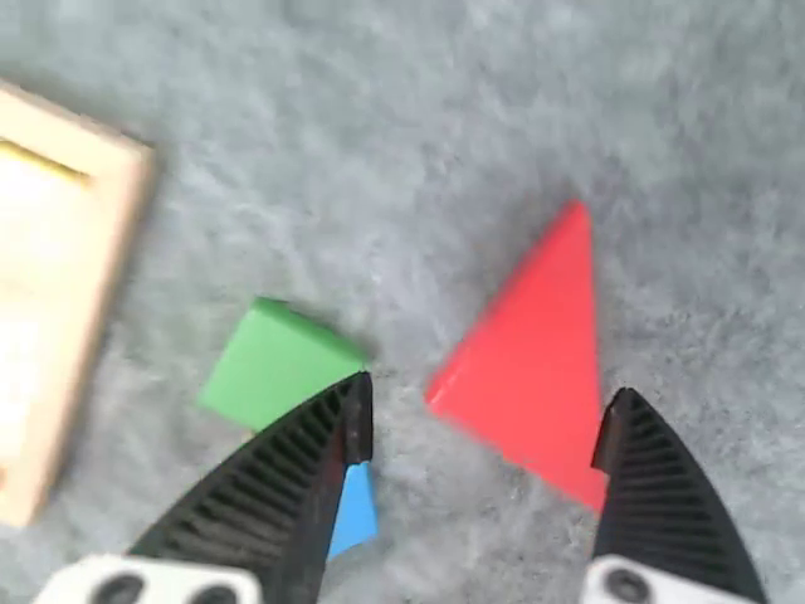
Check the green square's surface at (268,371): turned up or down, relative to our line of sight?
down
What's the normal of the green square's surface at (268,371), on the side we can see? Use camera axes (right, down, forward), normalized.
[0.01, 0.38, -0.92]
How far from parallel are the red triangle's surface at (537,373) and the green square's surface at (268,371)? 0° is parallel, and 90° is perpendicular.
2°
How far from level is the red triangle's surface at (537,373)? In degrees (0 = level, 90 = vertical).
2°
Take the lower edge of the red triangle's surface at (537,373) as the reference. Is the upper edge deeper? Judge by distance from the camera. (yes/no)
no
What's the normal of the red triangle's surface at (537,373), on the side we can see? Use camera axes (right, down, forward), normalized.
[0.04, 0.37, -0.93]
